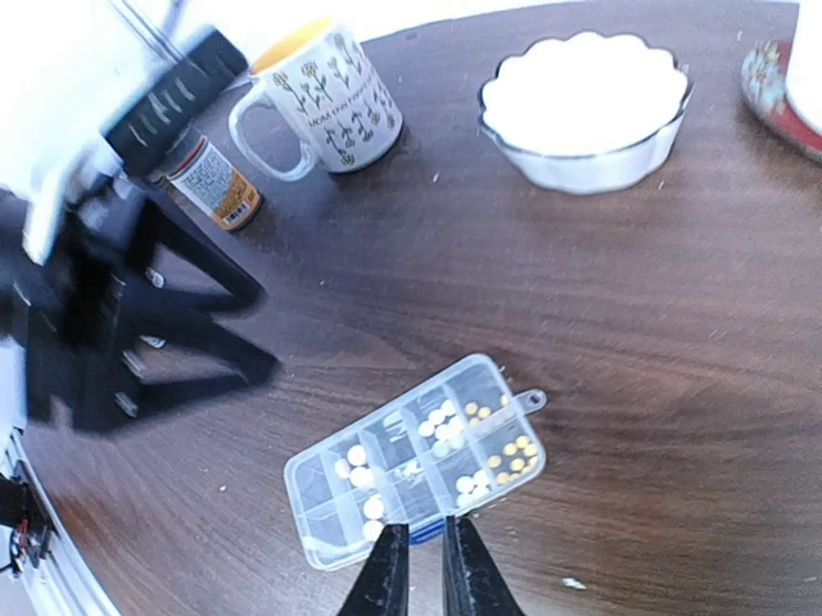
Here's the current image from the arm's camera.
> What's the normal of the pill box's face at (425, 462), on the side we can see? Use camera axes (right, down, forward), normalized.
x=-0.35, y=-0.43, z=-0.83
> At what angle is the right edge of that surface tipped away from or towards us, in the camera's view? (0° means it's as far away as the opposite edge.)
19 deg towards
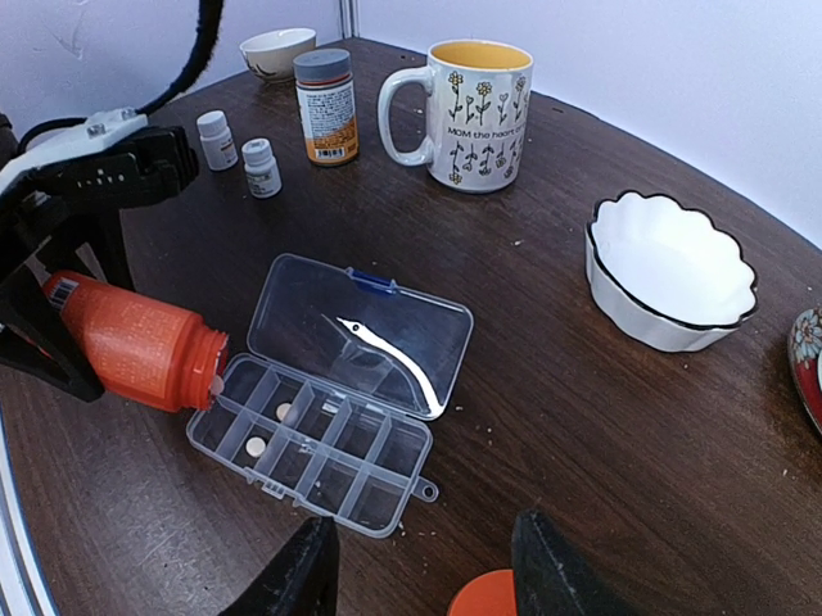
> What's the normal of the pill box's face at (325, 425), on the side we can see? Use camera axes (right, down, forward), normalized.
x=0.00, y=-0.65, z=-0.76
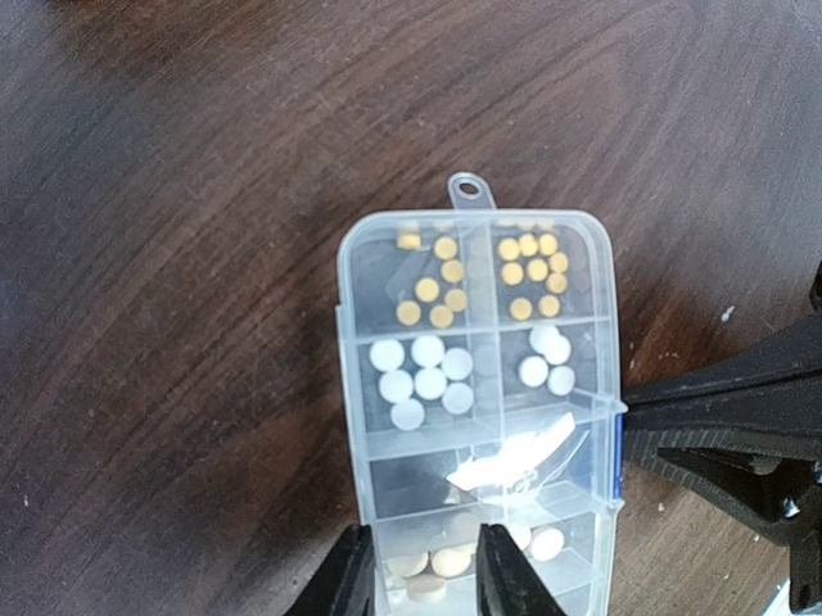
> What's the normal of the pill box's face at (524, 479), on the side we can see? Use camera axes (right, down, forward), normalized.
x=0.16, y=-0.05, z=-0.98
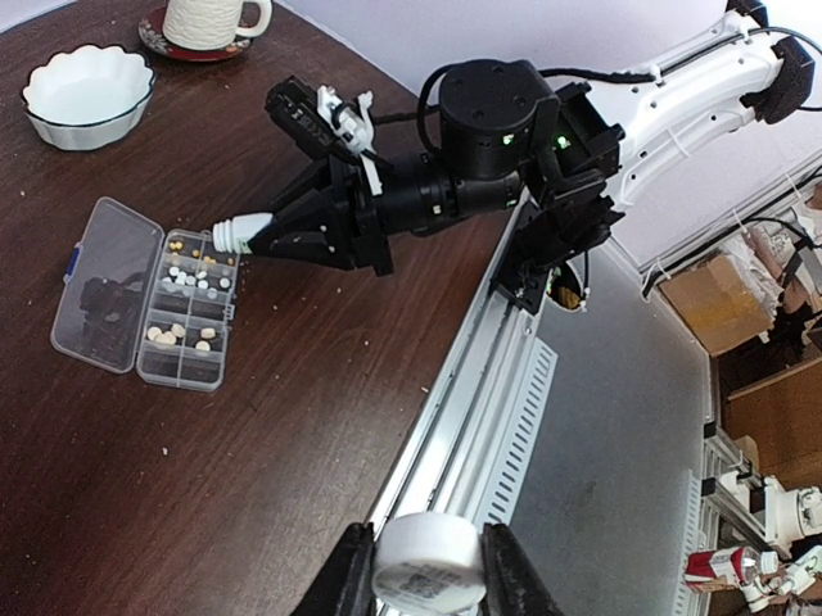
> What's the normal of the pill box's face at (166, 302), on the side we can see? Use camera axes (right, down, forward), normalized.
x=0.52, y=-0.41, z=-0.75
